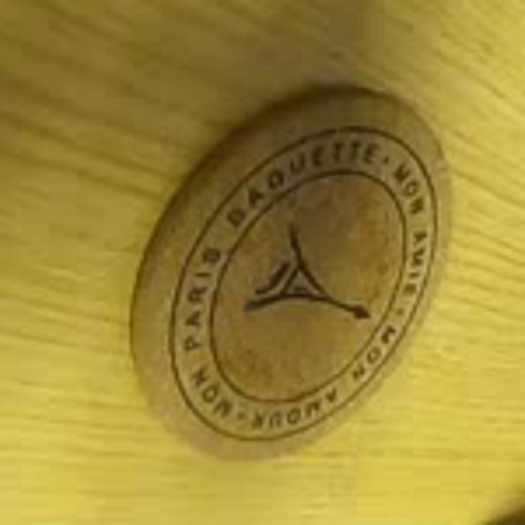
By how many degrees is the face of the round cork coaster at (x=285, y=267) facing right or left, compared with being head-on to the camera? Right by 42 degrees
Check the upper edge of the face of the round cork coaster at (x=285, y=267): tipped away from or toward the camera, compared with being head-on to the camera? Toward
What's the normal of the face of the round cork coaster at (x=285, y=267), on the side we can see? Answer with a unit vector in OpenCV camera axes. x=0.62, y=0.32, z=-0.72
